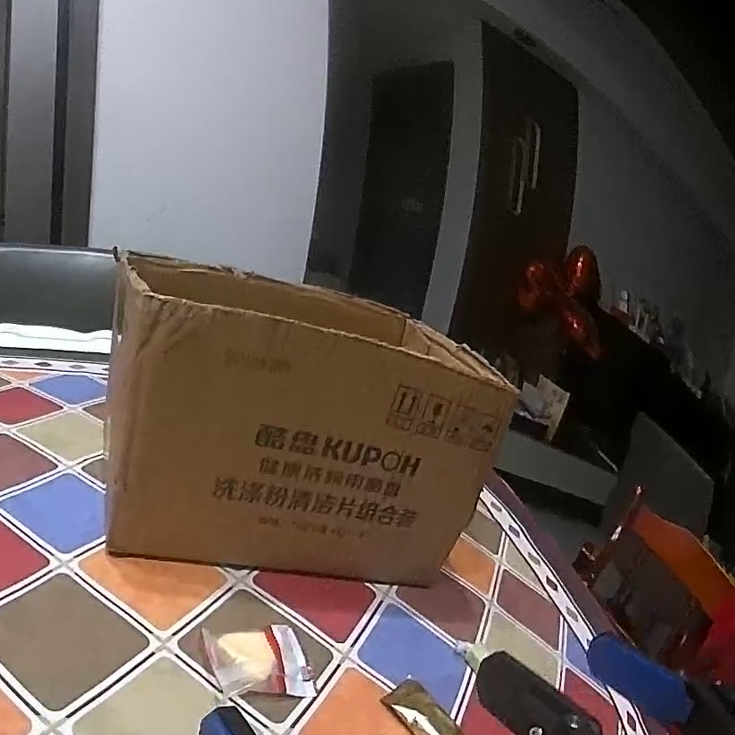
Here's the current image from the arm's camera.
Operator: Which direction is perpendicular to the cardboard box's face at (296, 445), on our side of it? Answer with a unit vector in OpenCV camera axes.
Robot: (0.40, 0.36, -0.84)
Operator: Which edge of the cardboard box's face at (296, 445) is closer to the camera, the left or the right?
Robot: left
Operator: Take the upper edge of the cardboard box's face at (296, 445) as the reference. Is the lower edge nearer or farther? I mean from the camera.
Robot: farther
